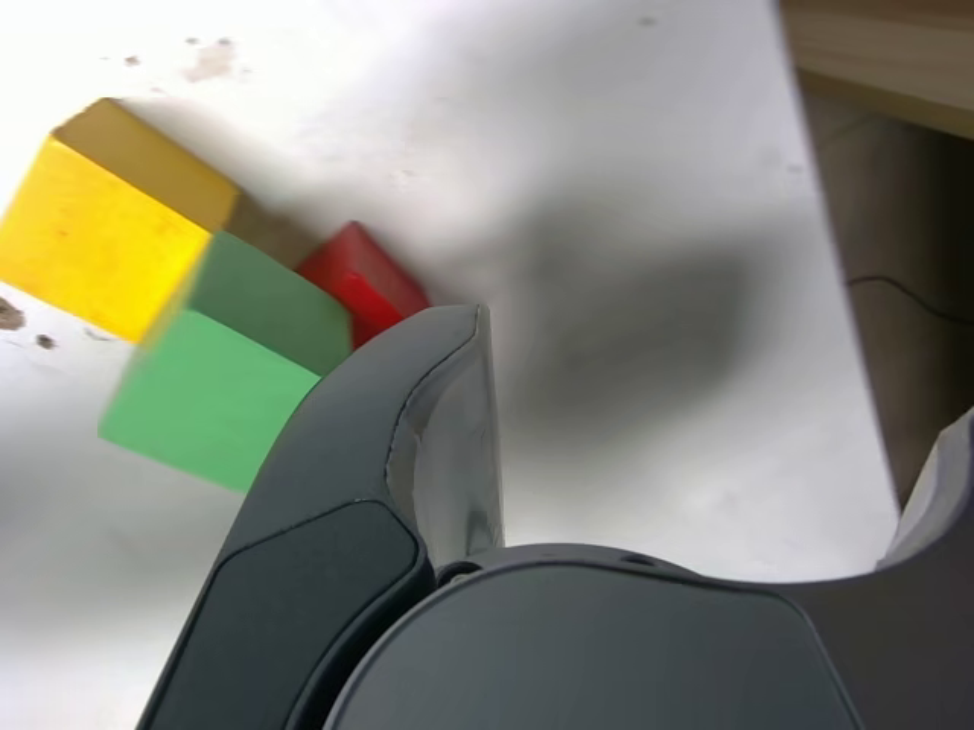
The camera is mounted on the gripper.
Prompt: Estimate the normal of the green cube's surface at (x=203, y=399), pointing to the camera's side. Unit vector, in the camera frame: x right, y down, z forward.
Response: [0.23, 0.49, -0.84]

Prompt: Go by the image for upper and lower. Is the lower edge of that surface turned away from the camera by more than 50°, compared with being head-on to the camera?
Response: no

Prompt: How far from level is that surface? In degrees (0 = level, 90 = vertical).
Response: 5°

